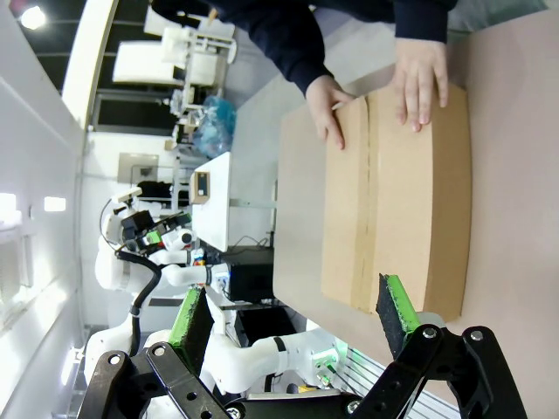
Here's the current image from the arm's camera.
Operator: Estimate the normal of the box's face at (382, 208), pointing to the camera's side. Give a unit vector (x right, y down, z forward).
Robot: (-0.90, -0.03, -0.43)
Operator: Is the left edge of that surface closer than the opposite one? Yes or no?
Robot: No.
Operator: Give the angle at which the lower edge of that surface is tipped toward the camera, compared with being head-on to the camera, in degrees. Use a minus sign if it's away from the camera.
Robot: 3
